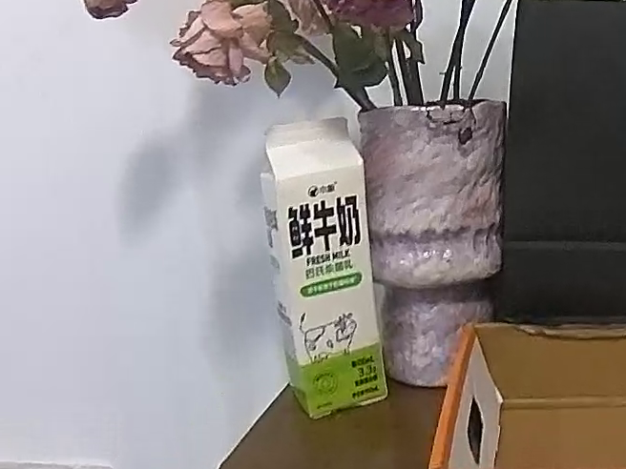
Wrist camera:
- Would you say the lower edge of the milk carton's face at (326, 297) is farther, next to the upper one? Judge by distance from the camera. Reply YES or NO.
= YES
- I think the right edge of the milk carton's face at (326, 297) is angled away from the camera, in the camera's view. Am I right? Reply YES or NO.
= YES
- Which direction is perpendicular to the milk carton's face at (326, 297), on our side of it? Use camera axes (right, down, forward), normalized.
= (0.23, 0.13, -0.97)
